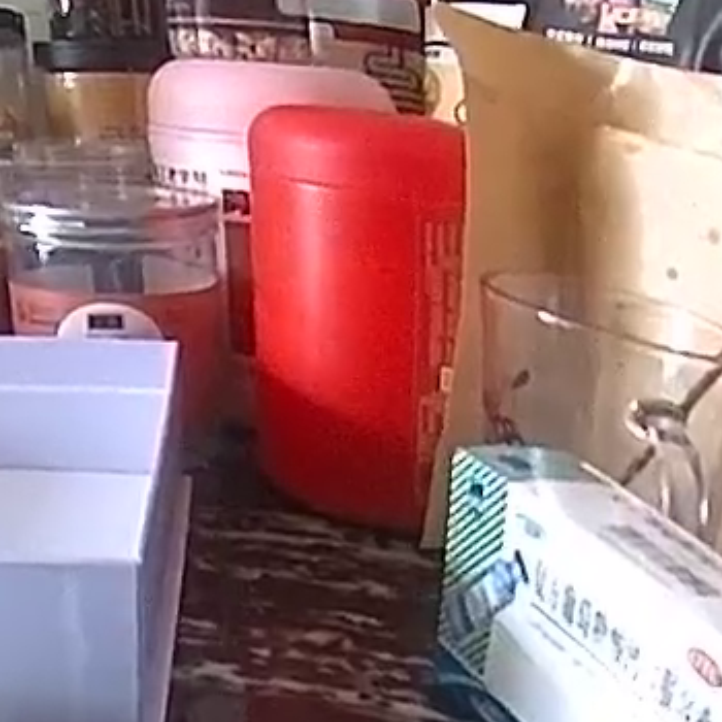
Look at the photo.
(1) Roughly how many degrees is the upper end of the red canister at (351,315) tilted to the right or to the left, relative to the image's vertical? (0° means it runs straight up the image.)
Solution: 2 degrees right
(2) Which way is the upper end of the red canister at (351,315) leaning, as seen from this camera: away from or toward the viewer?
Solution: Toward
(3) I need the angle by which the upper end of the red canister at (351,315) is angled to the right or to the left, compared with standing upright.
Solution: 2 degrees right
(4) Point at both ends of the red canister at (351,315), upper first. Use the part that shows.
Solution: (353,106) and (337,527)
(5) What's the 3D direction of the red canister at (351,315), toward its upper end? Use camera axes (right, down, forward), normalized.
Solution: [0.11, -0.97, -0.22]
